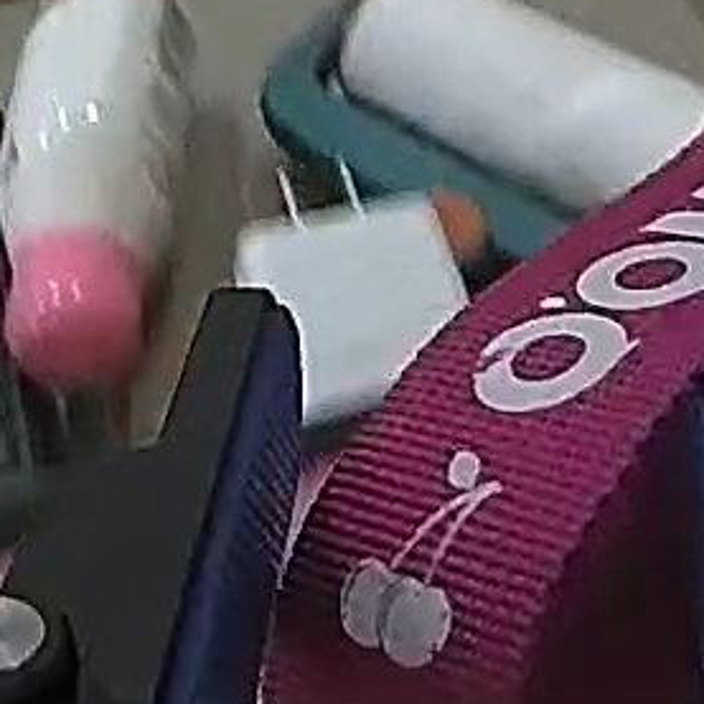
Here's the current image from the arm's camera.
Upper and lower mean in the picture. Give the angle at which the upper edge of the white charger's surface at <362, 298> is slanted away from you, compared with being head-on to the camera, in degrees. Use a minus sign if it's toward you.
27
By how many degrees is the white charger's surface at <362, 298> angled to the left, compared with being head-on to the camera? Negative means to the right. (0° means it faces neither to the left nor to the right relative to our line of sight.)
-5
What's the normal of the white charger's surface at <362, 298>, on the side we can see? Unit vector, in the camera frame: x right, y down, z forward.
[0.07, -0.43, -0.90]
